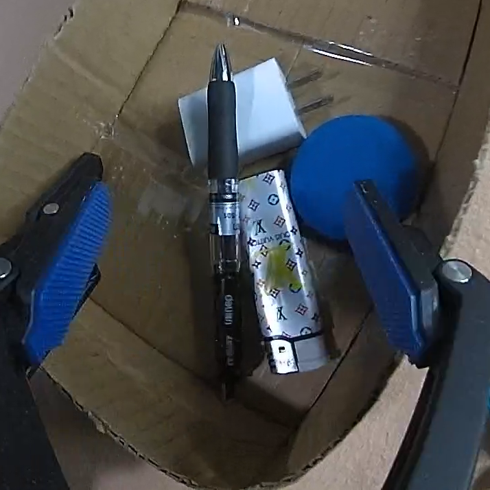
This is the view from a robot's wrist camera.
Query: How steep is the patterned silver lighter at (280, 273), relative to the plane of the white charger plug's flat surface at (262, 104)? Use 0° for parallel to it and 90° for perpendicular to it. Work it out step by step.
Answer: Ends: lower (299, 373); upper (261, 172)
Axis, upper to lower (right, down, forward): (0.17, 0.98, -0.07)
Other normal: (-0.31, -0.07, -0.95)
Result: 3 degrees
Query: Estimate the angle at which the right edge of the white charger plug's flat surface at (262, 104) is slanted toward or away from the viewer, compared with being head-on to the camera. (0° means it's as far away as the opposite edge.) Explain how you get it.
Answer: Normal (right, down, forward): (-0.31, -0.07, -0.95)
Result: Toward by 17 degrees
